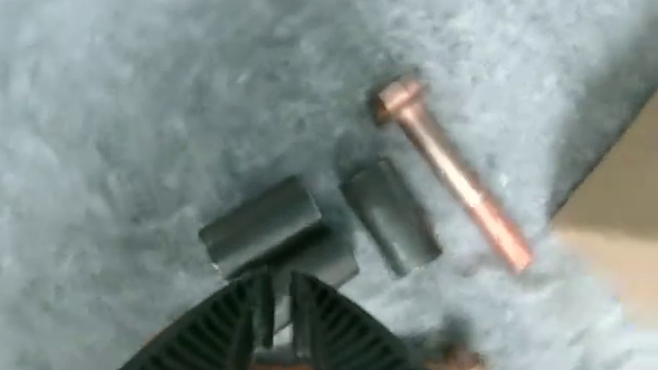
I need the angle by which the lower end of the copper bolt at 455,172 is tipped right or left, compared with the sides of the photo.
37 degrees right
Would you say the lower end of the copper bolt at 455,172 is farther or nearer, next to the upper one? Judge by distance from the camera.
farther
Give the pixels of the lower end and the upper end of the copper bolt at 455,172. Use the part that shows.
527,267 and 388,82
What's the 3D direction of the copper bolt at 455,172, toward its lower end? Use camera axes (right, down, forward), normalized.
[0.62, 0.77, 0.15]
